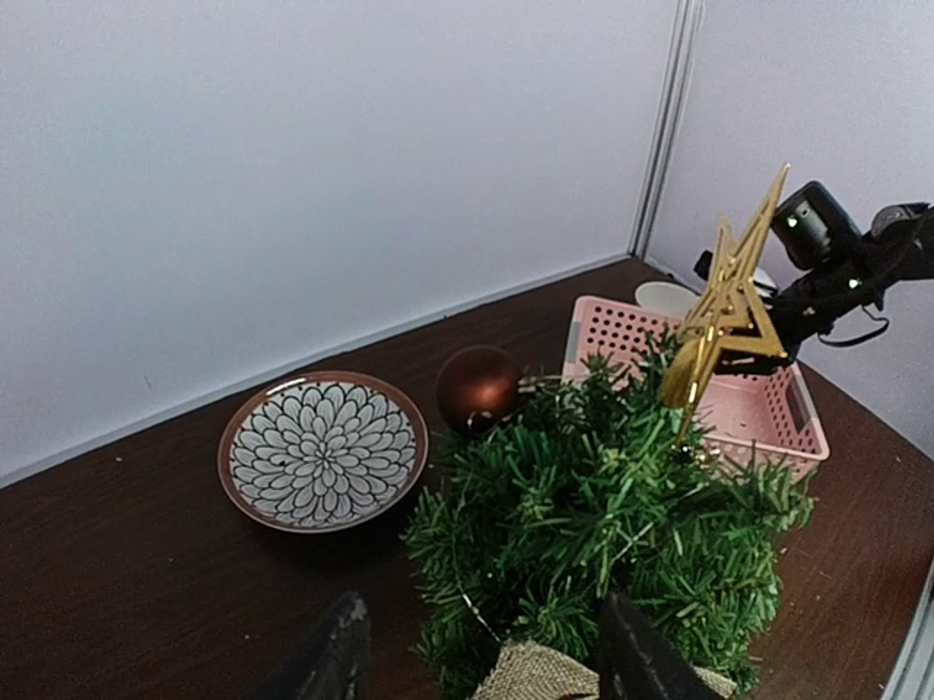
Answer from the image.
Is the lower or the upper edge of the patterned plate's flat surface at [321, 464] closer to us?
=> the lower edge
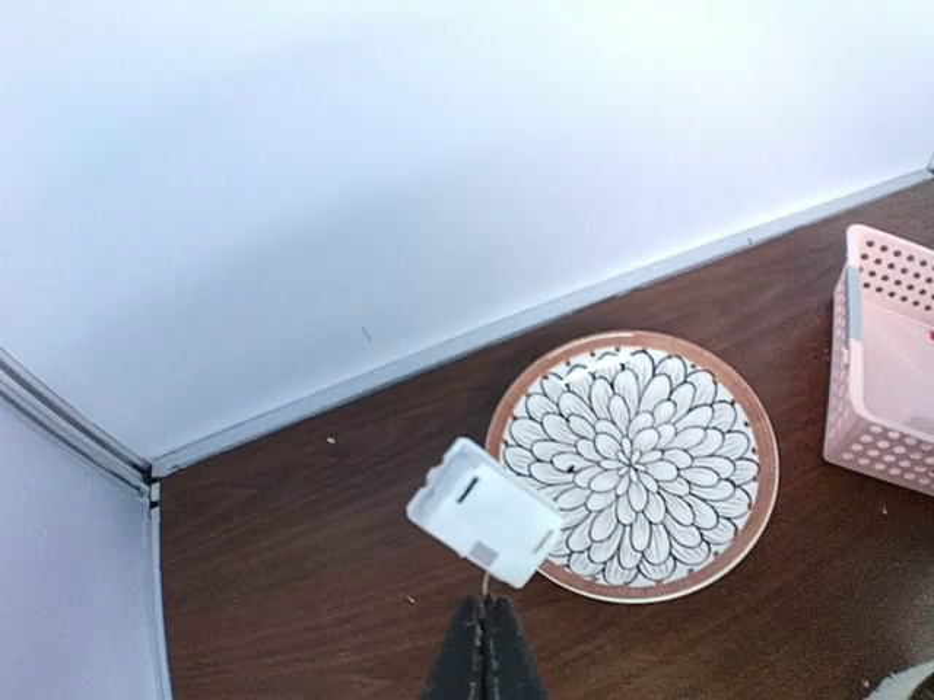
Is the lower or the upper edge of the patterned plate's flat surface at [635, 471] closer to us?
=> the lower edge
